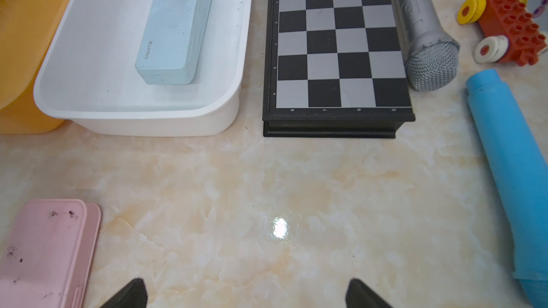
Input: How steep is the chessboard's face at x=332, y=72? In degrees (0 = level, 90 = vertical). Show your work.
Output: Normal (right, down, forward): [0.00, -0.41, -0.91]
Up: [0.01, -0.41, -0.91]
Result: 0 degrees
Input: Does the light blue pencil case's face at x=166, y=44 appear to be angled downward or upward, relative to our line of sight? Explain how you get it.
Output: Normal (right, down, forward): [0.03, -0.41, -0.91]
Result: up
